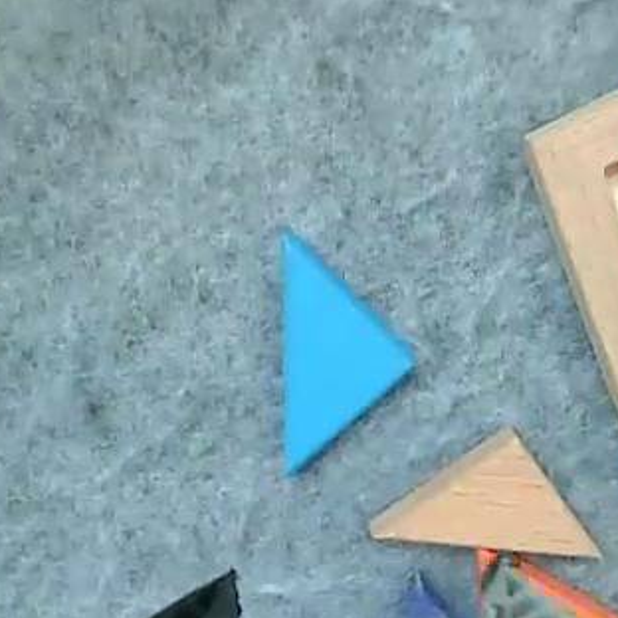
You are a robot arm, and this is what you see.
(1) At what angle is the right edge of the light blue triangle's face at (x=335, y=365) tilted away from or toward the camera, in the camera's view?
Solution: 0 degrees.
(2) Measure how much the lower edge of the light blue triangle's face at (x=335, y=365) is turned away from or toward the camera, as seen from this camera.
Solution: 19 degrees away.
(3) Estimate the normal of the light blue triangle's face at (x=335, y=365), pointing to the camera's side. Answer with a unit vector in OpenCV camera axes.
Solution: [-0.03, 0.26, -0.96]
